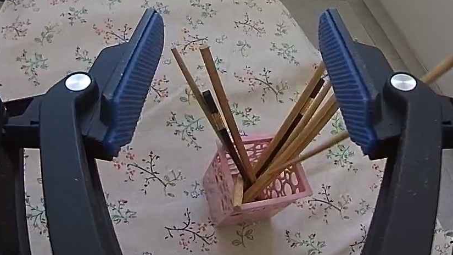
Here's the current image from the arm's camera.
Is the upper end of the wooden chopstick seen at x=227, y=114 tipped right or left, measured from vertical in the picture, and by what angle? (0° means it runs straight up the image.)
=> Left by 20°.
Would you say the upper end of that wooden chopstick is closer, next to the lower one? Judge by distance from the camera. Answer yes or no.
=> Yes.
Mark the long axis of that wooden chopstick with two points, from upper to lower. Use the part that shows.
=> x=203, y=44 and x=254, y=183
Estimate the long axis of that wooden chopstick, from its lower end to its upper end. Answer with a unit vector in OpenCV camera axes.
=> (-0.27, -0.77, -0.58)
